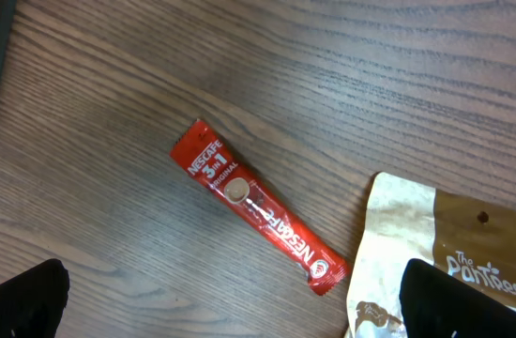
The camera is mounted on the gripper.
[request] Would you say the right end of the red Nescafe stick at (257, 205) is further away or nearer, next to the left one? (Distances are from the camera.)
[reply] further away
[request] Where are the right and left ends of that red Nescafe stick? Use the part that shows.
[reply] (340, 281) and (181, 136)
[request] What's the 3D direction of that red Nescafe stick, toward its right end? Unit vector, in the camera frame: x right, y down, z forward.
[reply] x=0.72, y=0.67, z=0.18
